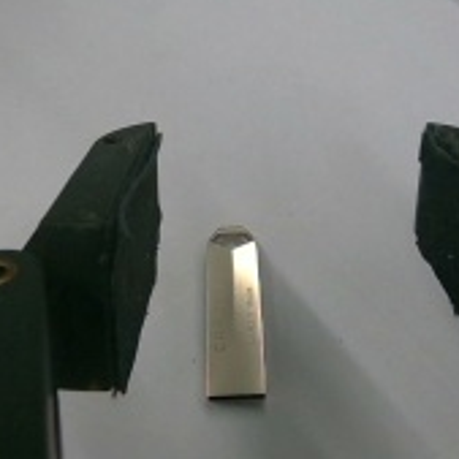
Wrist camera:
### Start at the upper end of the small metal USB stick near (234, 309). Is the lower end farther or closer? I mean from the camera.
Closer.

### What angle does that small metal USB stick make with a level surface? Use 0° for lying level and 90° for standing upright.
0°.

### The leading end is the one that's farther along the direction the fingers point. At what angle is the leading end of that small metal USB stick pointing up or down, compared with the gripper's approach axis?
Up by 36°.

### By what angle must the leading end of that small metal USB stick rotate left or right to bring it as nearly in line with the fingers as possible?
Turn it right by 2°.

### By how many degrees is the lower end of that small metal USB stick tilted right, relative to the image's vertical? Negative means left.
1

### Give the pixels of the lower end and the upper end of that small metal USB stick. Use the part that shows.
(236, 396) and (232, 228)

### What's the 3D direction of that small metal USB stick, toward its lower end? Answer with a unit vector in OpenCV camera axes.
(0.02, 0.89, -0.45)

